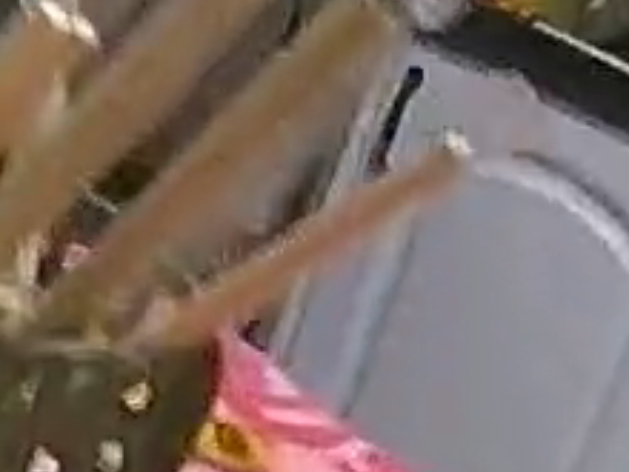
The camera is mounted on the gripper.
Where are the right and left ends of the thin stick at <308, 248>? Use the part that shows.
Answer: <471, 144> and <144, 351>
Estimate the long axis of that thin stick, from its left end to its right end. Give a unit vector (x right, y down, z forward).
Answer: (0.82, -0.51, -0.27)
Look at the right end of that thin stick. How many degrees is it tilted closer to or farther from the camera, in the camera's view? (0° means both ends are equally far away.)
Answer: closer by 16°
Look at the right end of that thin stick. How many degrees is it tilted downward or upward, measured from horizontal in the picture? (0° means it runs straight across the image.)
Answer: up by 32°
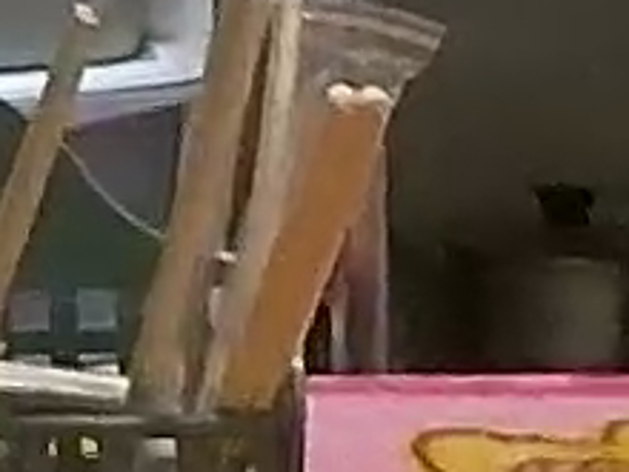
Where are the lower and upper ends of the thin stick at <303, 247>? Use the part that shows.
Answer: <236, 411> and <369, 83>
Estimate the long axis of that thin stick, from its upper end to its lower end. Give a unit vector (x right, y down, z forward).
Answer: (-0.31, 0.76, 0.57)
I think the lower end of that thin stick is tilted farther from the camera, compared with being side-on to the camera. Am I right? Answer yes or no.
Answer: yes
